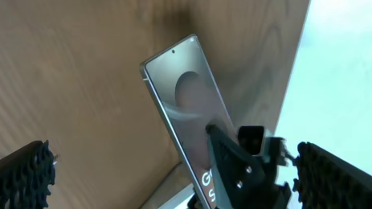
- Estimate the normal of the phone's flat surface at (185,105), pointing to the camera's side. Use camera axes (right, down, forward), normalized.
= (0.69, -0.01, -0.72)
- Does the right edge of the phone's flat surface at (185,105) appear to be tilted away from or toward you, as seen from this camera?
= Away from me
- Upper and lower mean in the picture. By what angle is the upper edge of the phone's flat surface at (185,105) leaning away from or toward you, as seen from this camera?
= 0°
